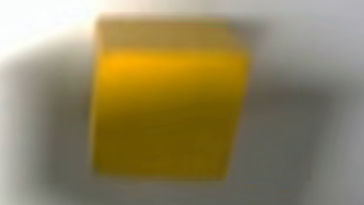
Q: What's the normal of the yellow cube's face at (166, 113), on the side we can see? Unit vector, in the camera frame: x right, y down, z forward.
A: x=0.18, y=0.41, z=-0.89
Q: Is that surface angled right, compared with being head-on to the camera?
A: yep
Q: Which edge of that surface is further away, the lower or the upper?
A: the lower edge
